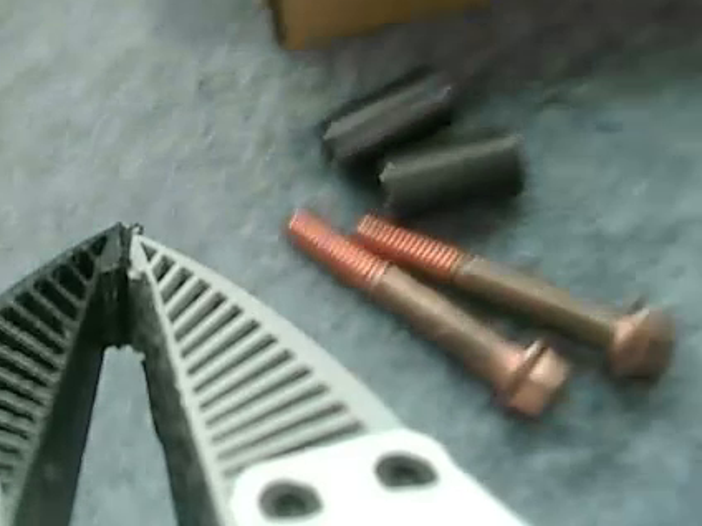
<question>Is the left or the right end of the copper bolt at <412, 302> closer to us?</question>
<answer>right</answer>
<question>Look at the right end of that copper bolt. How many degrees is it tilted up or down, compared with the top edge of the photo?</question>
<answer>down by 34 deg</answer>
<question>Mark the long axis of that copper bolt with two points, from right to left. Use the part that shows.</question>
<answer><553, 399> and <290, 219></answer>
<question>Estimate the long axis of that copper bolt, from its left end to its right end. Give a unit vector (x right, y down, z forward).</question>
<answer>x=0.80, y=0.55, z=-0.23</answer>
